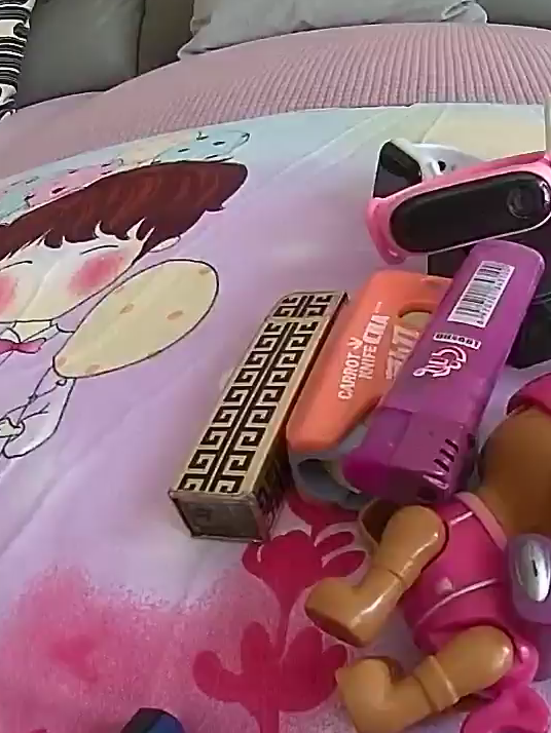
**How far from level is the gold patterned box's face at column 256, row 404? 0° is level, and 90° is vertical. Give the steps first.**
Normal (right, down, forward): (-0.24, -0.79, -0.56)
Up: (-0.21, -0.78, -0.58)
Result: 2 degrees

